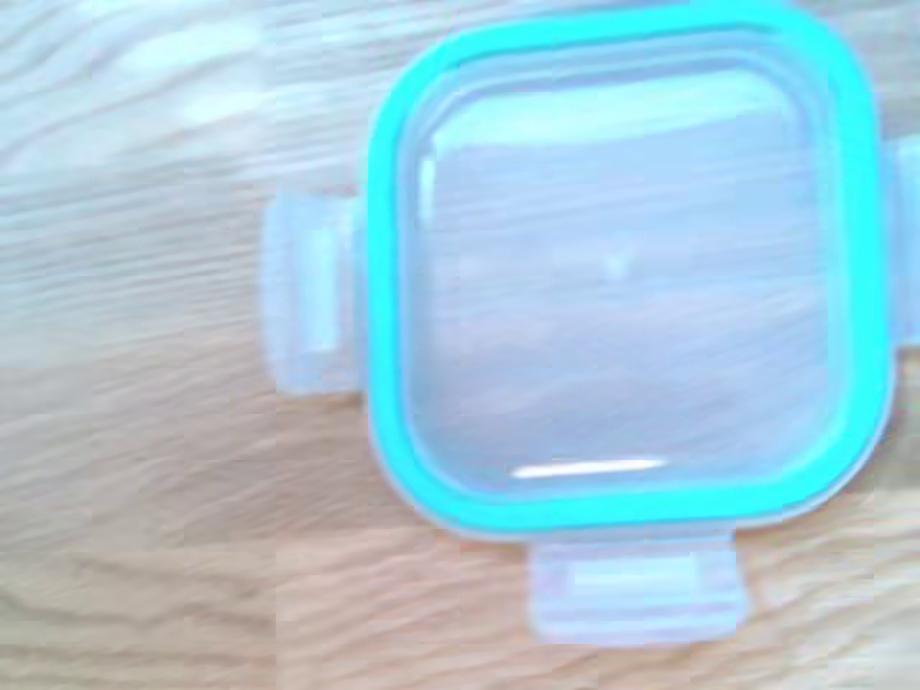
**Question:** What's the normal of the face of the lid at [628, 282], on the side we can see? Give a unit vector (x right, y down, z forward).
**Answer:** [-0.09, -0.08, -0.99]

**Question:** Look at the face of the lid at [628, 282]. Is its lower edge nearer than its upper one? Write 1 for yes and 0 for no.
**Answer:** 1

